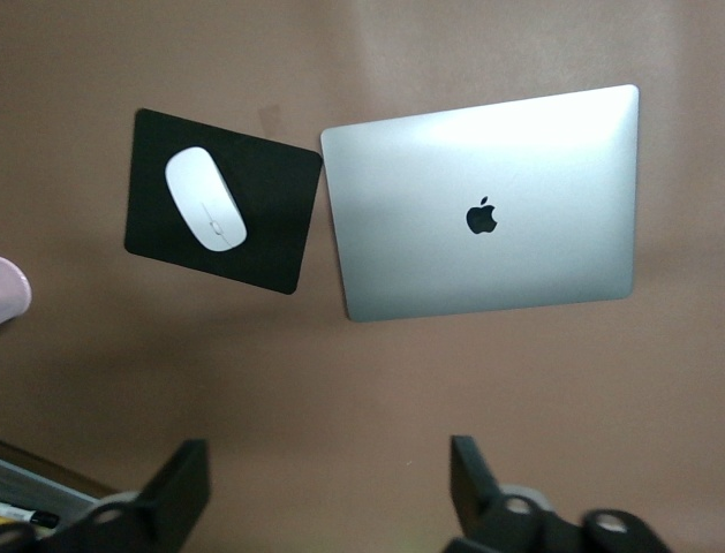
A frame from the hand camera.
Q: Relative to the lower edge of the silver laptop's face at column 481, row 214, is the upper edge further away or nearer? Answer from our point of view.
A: nearer
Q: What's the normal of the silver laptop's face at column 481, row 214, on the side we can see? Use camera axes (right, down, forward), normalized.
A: [-0.09, 0.29, -0.95]
